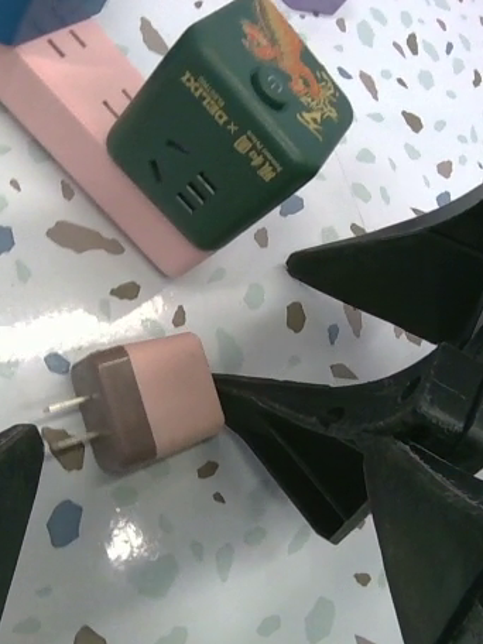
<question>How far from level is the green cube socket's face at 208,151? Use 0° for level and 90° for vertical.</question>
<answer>78 degrees</answer>
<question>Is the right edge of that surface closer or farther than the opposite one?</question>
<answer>closer</answer>
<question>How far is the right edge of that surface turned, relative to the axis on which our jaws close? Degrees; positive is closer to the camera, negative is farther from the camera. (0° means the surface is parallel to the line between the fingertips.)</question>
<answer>24</answer>
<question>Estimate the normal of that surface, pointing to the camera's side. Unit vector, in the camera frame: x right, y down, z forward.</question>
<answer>x=-0.38, y=0.60, z=-0.70</answer>
